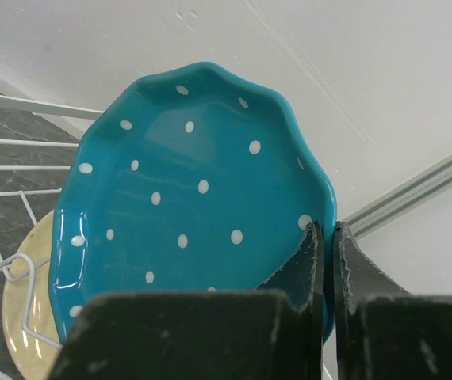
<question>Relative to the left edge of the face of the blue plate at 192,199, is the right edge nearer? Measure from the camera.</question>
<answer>yes</answer>
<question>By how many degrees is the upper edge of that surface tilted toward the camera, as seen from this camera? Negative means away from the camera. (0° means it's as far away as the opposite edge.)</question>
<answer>-3</answer>
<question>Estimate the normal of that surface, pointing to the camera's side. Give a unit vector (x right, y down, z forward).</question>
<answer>x=-0.65, y=-0.06, z=-0.75</answer>
